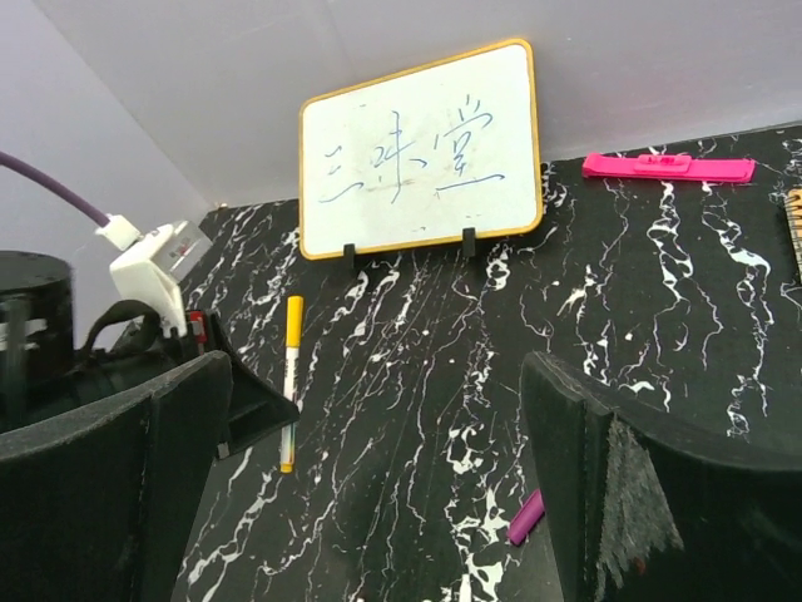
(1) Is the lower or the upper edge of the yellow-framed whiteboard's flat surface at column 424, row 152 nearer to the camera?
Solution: Lower
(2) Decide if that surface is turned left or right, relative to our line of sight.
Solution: Left
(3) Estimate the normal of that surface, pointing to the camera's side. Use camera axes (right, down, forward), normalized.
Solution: (-0.43, -0.11, -0.90)
